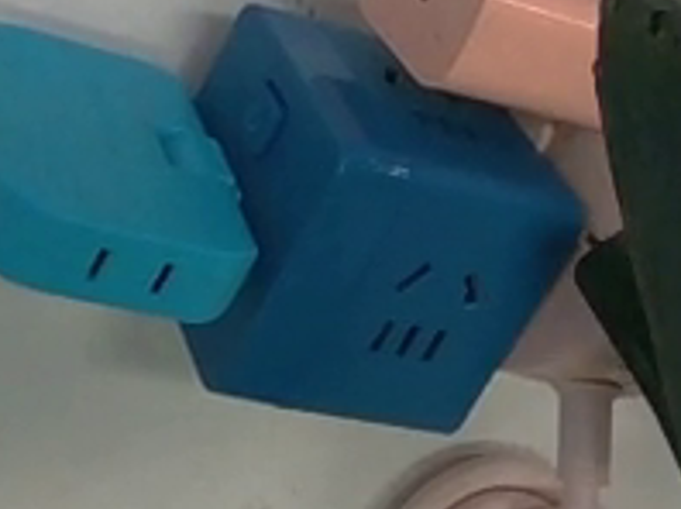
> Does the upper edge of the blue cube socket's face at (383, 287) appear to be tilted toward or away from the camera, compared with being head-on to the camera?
Toward
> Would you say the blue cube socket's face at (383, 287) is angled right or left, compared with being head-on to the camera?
Right
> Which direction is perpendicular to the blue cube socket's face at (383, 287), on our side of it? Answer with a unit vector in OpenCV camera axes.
(0.30, 0.59, -0.75)
